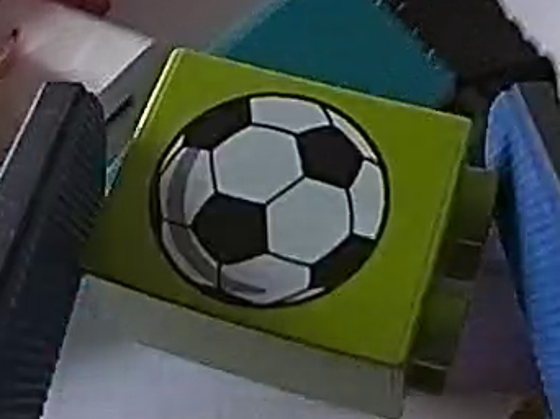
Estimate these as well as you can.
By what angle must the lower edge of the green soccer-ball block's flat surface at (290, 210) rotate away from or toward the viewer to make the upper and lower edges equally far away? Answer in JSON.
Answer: {"turn": "away", "degrees": 21}
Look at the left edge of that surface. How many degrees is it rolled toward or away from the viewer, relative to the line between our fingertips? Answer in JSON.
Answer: {"direction": "away", "degrees": 7}
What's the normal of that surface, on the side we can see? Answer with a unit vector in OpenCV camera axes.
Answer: x=-0.13, y=-0.36, z=-0.93
